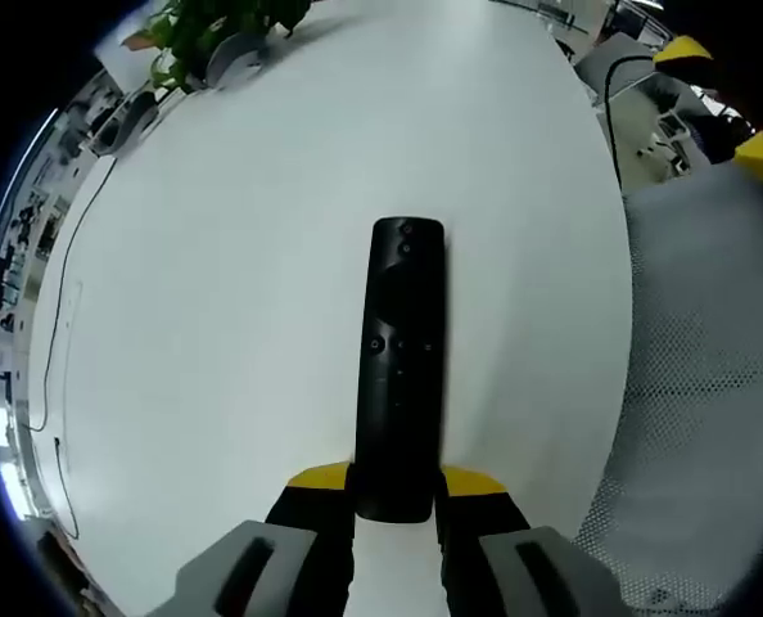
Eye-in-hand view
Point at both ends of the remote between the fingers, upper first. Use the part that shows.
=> (407,217) and (396,523)
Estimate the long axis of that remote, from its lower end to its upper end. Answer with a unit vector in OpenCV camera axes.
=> (0.05, -0.97, 0.23)
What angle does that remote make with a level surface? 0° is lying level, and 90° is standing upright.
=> 2°
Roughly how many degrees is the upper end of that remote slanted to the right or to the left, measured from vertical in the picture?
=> 2° right
